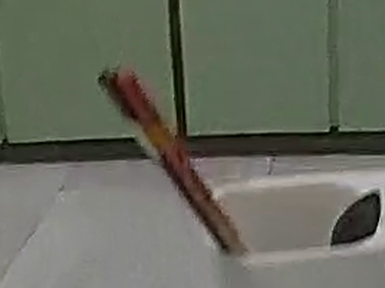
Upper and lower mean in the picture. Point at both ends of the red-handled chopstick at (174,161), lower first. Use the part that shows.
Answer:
(239,255) and (110,67)
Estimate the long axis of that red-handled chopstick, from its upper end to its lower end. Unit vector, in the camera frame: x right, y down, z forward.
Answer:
[0.43, 0.66, 0.62]
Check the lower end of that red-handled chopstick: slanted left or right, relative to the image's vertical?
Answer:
Right.
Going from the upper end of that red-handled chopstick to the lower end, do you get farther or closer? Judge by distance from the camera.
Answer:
Farther.
